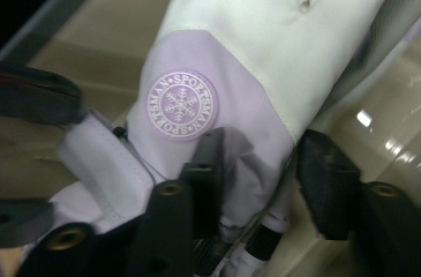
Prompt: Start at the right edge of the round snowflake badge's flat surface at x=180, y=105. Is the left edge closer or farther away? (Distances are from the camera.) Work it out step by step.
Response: Normal (right, down, forward): [-0.09, -0.02, -1.00]
Result: Farther away

